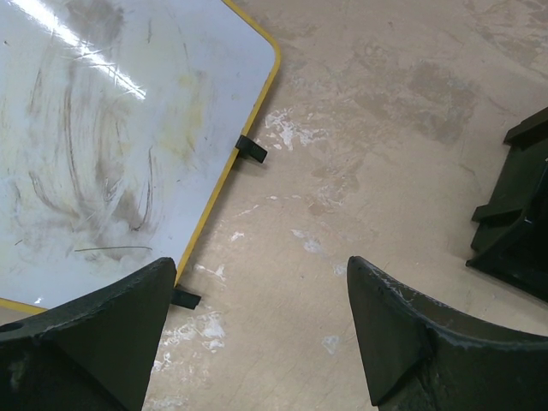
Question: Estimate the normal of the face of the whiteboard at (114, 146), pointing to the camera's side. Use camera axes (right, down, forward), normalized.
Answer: [0.51, 0.07, -0.86]

